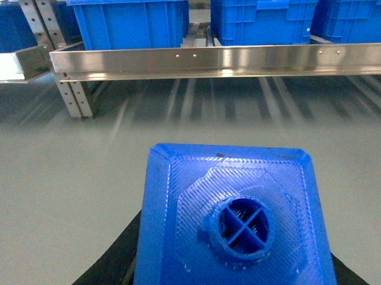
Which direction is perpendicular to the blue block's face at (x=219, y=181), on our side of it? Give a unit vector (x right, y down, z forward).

x=0.02, y=-0.28, z=-0.96

